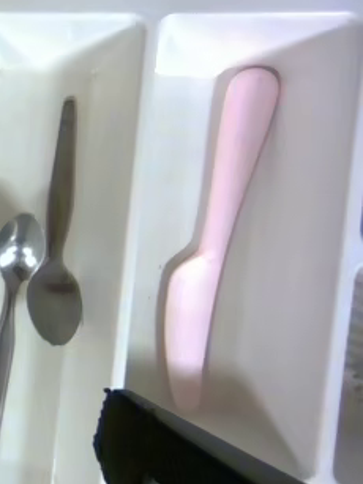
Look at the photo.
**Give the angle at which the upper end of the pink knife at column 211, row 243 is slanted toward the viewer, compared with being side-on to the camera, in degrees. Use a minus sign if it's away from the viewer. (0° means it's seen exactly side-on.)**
-4

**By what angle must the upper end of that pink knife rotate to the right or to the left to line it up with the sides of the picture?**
turn it 16 degrees left

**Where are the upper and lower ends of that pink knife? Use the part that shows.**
column 261, row 68 and column 165, row 403

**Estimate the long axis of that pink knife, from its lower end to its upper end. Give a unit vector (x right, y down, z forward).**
x=0.24, y=-0.97, z=0.06

